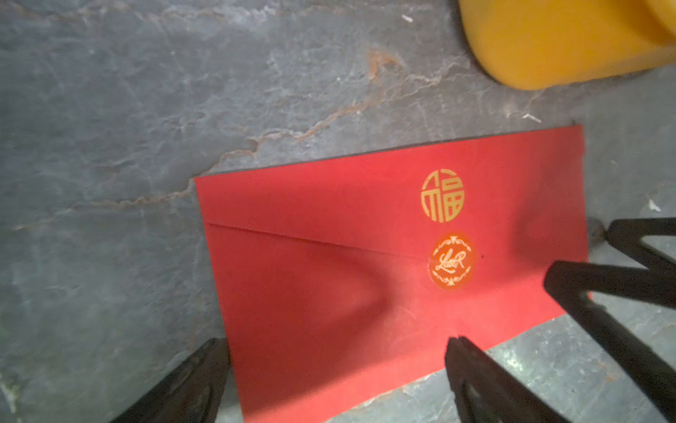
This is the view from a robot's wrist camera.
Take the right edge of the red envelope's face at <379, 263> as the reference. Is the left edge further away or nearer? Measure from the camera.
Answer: nearer
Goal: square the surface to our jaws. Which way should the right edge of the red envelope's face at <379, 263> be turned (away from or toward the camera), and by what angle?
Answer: turn it 16° toward the camera
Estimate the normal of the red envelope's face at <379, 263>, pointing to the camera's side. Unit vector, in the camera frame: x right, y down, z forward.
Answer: [0.29, 0.04, -0.96]
